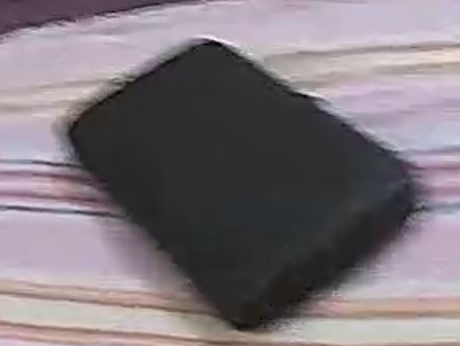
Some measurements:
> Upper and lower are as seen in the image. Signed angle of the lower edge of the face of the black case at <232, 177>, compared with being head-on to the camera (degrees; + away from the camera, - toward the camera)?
-50
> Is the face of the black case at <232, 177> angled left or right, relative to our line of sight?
left
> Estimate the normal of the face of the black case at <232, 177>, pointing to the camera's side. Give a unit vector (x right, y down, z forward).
(-0.32, -0.73, -0.60)
